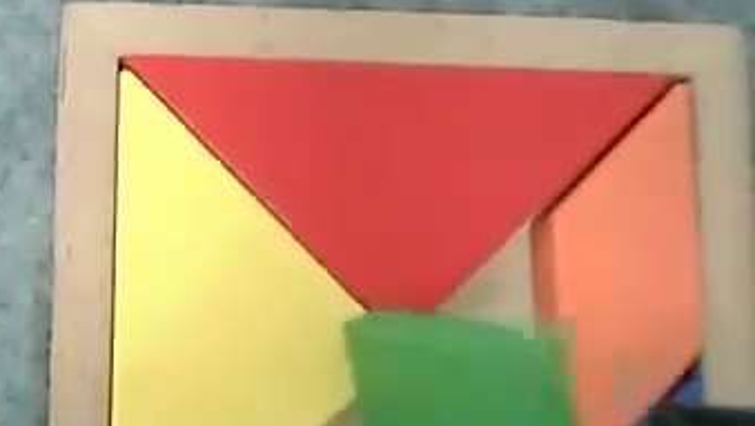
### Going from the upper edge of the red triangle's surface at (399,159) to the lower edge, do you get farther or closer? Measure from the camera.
Closer

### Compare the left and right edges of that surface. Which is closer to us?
Left

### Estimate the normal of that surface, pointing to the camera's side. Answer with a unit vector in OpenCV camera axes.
(0.34, -0.25, -0.91)

